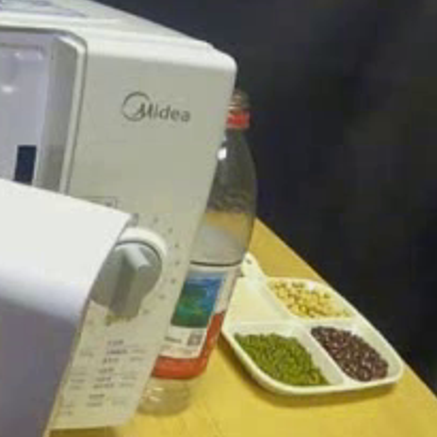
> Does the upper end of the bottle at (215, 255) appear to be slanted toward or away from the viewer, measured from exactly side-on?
toward the viewer
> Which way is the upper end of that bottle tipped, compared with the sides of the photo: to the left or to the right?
to the right
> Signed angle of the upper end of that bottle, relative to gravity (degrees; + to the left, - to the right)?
4
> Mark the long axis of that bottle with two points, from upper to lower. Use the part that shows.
(247, 90) and (164, 417)
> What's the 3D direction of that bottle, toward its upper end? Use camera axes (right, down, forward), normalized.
(0.21, -0.94, -0.26)
